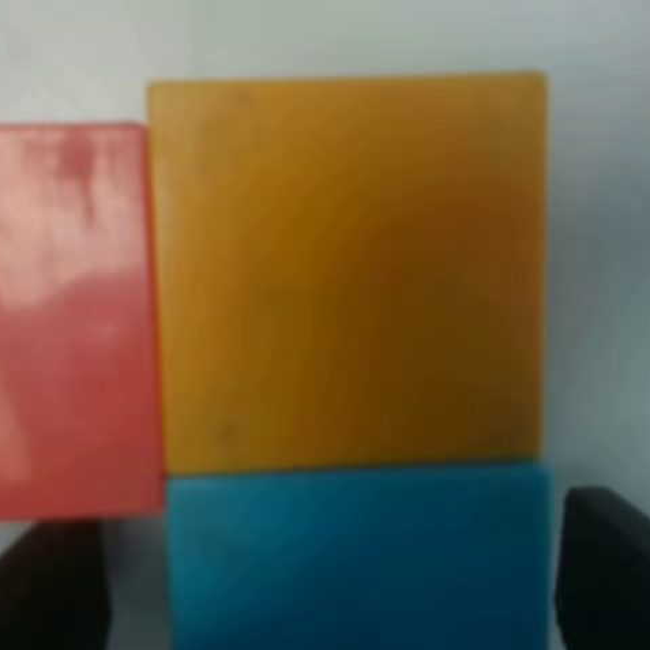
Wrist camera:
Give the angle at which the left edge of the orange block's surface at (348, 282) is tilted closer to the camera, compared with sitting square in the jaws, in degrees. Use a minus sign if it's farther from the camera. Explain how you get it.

Normal (right, down, forward): x=0.13, y=0.06, z=-0.99
Line between the fingertips: x=1.00, y=-0.01, z=0.04
Result: 5

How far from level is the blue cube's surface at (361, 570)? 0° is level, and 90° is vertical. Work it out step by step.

Normal (right, down, forward): x=0.11, y=0.09, z=-0.99
Up: x=0.12, y=0.09, z=-0.99
Result: 0°

